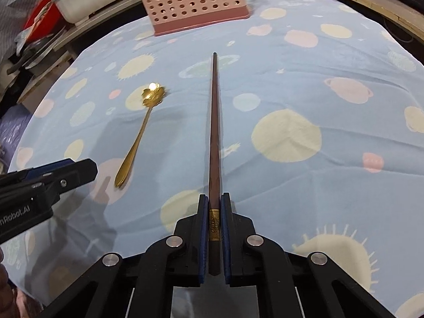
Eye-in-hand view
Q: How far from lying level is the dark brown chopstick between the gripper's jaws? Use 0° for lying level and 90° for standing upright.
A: 4°
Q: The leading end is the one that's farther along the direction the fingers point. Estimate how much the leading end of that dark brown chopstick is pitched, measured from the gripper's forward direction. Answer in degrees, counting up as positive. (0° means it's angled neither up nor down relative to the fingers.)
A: 36
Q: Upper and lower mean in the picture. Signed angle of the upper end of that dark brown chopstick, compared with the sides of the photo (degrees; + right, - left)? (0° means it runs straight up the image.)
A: 0
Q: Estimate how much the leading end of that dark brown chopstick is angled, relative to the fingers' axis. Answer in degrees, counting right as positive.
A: 0
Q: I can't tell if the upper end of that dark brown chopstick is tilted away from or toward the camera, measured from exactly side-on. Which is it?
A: Away from the camera
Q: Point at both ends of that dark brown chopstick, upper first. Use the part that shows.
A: column 215, row 52 and column 214, row 275
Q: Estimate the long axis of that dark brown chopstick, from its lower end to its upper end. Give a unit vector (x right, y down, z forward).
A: (0.01, -0.80, 0.61)
